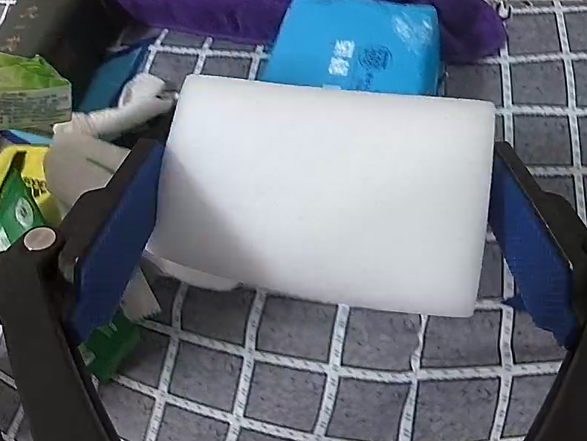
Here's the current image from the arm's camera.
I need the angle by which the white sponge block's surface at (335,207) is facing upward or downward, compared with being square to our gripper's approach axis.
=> upward by 38 deg
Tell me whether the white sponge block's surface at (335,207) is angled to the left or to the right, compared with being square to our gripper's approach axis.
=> to the left
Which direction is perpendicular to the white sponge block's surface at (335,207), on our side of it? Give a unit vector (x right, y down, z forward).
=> (-0.23, 0.01, -0.97)
